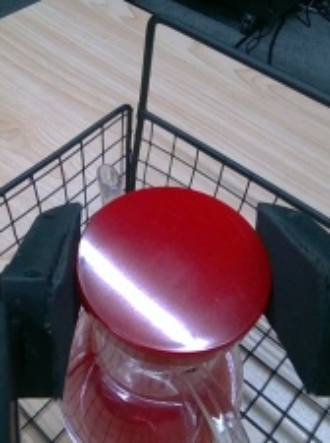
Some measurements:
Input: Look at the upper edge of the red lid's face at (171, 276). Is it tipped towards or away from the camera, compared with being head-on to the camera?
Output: Away.
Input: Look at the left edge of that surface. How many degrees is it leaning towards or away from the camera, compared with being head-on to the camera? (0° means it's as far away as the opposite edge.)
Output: 8 degrees towards.
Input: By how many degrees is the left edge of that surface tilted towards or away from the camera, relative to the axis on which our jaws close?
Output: 2 degrees towards.
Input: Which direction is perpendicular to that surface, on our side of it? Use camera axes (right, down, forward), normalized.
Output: (0.11, -0.60, -0.79)
